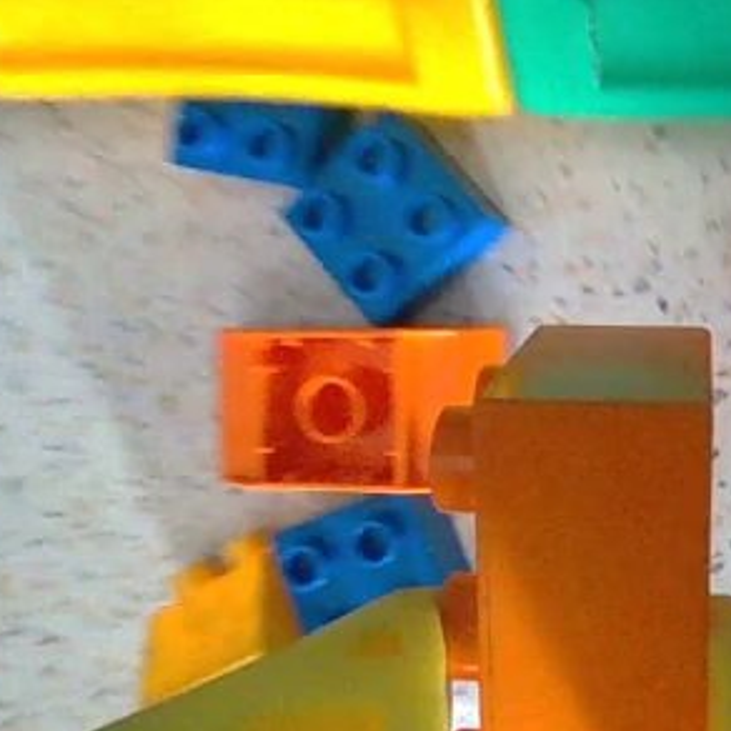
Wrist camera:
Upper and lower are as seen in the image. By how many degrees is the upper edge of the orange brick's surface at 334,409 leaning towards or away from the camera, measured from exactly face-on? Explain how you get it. Normal (right, down, forward): x=-0.42, y=0.08, z=-0.91
Result: 8° towards
